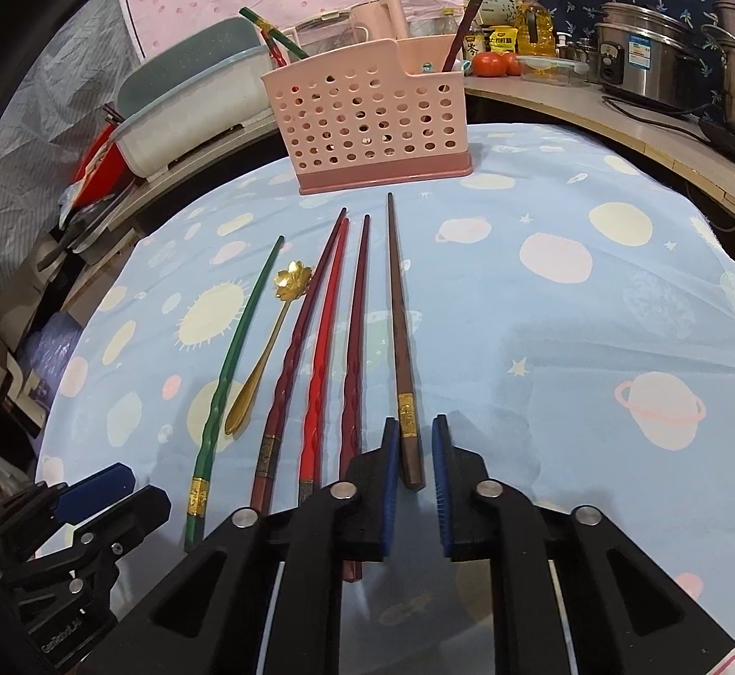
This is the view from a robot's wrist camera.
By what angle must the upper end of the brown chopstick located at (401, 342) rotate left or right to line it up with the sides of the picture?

turn it right by 5°

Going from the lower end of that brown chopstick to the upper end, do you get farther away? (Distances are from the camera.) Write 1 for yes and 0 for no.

1

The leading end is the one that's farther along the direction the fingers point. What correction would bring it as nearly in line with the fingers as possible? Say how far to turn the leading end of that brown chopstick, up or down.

turn it down by 37°

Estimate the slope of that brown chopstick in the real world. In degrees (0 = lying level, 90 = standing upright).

1°

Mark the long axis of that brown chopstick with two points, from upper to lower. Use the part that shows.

(390, 192) and (415, 491)

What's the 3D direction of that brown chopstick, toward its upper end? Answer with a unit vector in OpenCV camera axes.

x=0.00, y=-0.76, z=0.65

